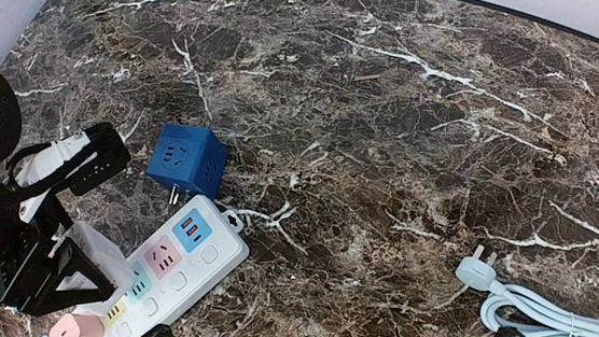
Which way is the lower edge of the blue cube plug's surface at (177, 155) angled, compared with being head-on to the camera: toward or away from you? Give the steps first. Normal (right, down, forward): x=-0.16, y=-0.39, z=-0.90
Result: Toward
